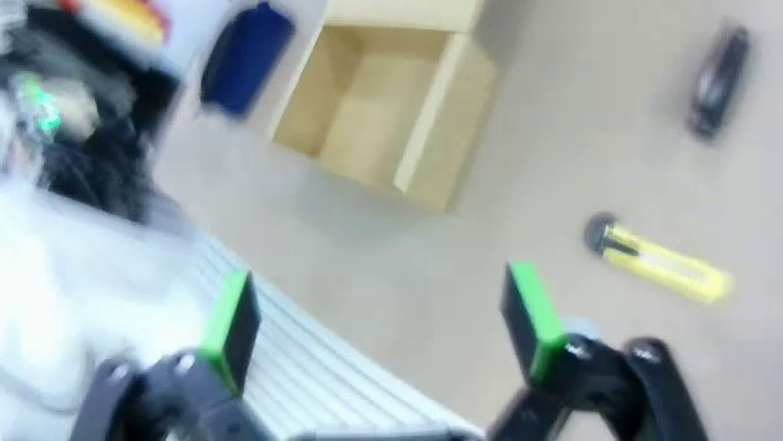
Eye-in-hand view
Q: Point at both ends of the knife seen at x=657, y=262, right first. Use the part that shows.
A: x=728, y=295 and x=584, y=228
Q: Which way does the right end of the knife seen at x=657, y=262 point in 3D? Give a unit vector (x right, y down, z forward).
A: x=0.71, y=0.42, z=-0.56
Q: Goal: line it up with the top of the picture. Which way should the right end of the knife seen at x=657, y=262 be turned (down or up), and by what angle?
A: Turn it 25 degrees up.
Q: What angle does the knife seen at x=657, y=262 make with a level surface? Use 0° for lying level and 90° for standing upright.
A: 1 degree.
